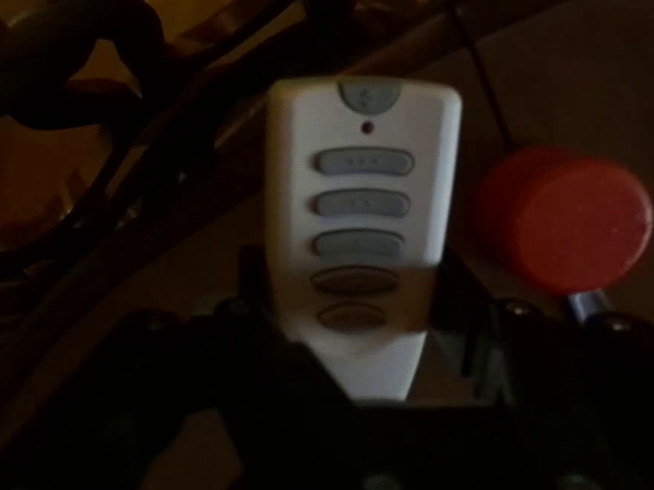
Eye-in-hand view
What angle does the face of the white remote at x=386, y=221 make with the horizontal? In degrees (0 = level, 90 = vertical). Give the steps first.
Normal (right, down, forward): x=0.18, y=0.32, z=-0.93
Up: x=0.05, y=0.21, z=-0.98
Result: 10°

